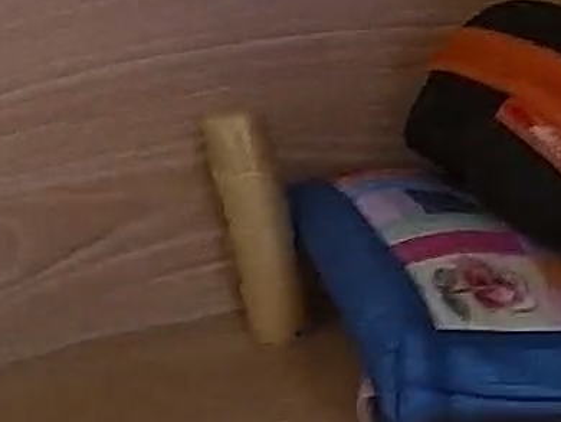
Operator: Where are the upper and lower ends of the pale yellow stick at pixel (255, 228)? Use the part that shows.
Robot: (224, 111) and (283, 346)
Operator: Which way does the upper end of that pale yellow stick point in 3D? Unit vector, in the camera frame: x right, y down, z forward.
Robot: (-0.19, -0.95, -0.25)
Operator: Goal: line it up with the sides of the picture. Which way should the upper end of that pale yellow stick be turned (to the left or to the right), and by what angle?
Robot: turn it right by 14°
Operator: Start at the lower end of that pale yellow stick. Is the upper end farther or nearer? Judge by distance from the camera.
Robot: nearer
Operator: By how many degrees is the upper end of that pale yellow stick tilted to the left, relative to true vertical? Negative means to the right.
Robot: 2
